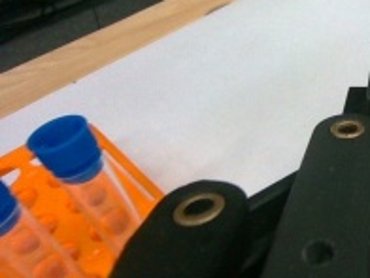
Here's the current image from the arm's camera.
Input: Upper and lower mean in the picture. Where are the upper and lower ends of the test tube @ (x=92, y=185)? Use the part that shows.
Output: (x=50, y=122) and (x=133, y=246)
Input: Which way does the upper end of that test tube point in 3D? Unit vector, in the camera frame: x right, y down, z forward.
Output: x=-0.27, y=-0.68, z=-0.68
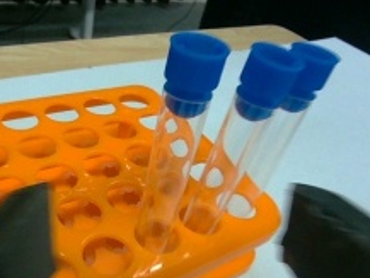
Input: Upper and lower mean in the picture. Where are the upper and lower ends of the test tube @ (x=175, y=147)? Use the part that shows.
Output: (x=205, y=34) and (x=148, y=251)
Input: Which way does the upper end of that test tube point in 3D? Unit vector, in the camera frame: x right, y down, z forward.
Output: x=0.22, y=-0.79, z=-0.57
